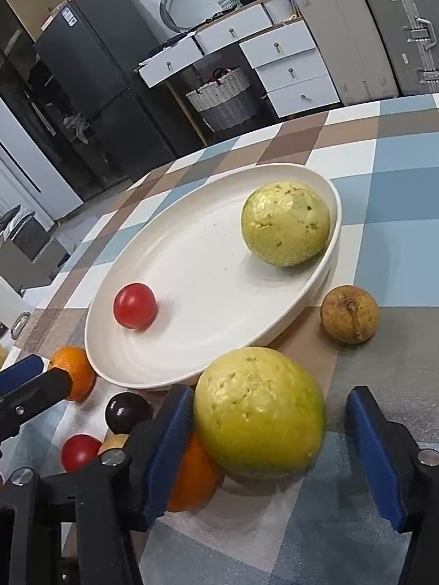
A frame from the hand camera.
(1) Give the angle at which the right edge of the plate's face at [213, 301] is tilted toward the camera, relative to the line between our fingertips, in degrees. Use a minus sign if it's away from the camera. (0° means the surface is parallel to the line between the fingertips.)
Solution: 24
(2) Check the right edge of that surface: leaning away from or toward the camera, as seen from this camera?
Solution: toward
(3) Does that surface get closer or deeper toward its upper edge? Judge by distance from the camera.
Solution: deeper
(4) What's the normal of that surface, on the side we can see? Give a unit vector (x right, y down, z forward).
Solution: [-0.50, -0.62, -0.60]
